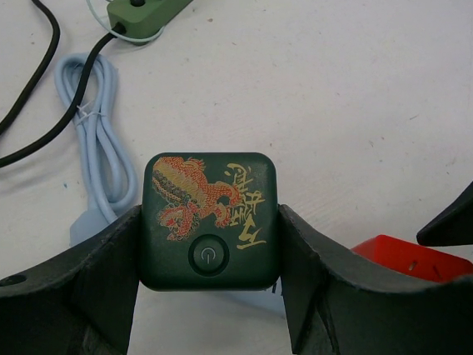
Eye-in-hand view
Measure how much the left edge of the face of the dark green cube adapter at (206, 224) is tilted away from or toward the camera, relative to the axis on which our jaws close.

0 degrees

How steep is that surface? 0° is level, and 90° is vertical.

11 degrees

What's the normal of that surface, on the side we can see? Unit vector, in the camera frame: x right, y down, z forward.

x=0.03, y=-0.25, z=-0.97

